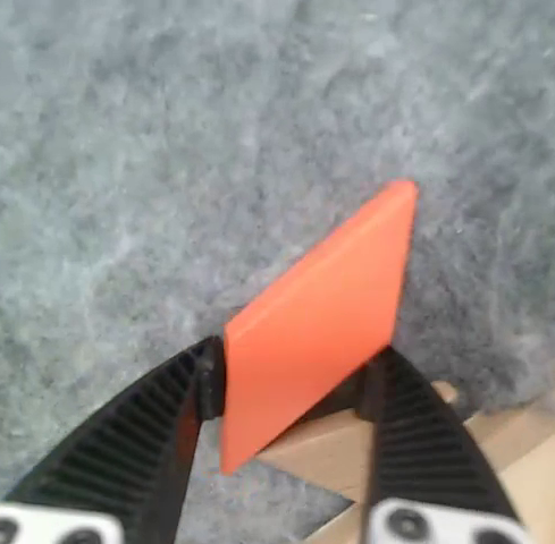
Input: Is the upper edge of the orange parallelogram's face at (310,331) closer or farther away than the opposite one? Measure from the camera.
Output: closer
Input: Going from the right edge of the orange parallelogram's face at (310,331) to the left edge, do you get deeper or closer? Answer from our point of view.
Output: closer
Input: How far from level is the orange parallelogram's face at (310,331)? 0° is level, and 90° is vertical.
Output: 5°
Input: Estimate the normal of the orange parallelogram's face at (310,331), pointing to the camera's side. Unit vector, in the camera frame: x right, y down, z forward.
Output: [0.13, 0.35, -0.93]
